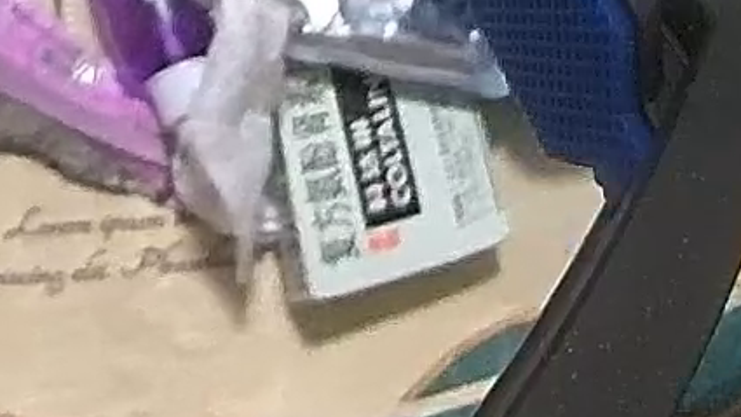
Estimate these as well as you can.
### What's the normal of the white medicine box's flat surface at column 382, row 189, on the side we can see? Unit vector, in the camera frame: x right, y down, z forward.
[0.43, -0.12, -0.90]

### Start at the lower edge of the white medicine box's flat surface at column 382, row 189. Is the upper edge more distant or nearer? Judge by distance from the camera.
More distant

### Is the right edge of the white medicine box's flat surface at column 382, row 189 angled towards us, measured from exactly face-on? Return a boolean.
False

